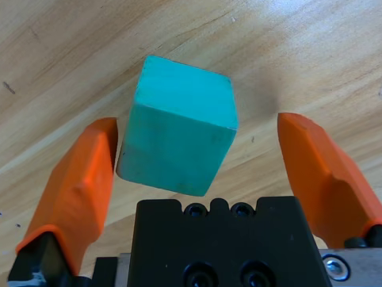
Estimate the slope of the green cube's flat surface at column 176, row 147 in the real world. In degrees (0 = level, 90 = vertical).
1°
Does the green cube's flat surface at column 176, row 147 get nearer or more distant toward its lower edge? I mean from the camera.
more distant
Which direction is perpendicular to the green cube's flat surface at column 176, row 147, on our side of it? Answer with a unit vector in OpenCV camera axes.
[-0.01, 0.64, -0.77]
